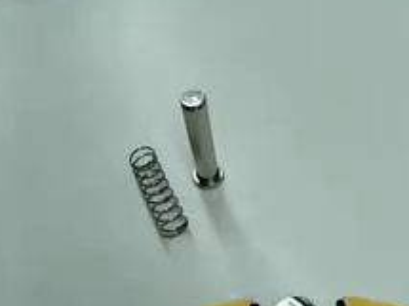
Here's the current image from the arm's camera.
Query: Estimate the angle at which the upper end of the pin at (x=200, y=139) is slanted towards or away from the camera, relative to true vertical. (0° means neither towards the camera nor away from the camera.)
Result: 0°.
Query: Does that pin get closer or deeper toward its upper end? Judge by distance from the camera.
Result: Closer.
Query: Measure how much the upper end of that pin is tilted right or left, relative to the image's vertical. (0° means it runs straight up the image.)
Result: 11° left.
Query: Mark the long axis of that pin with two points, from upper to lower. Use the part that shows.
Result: (x=191, y=90) and (x=210, y=187)
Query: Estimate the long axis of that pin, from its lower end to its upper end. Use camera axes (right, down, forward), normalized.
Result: [-0.13, -0.63, -0.76]
